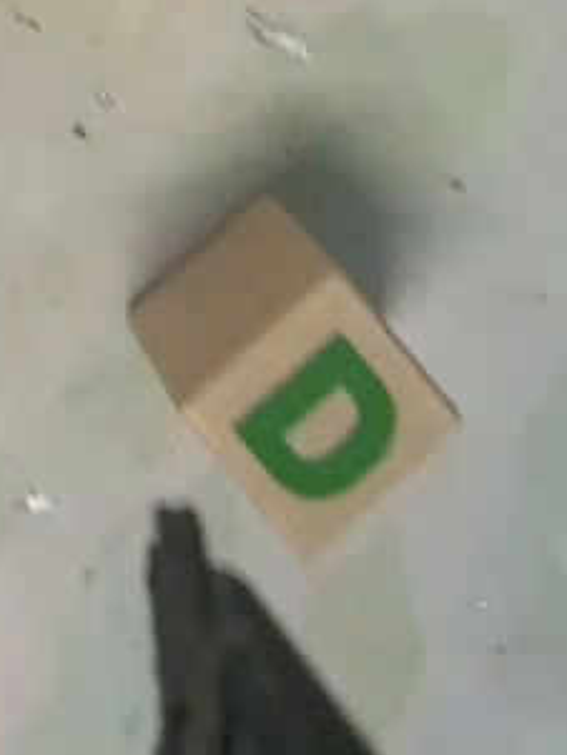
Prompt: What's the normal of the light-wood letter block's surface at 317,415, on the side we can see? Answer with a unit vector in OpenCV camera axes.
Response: (0.32, 0.42, -0.85)

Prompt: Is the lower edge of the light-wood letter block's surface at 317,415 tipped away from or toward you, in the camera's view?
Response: away

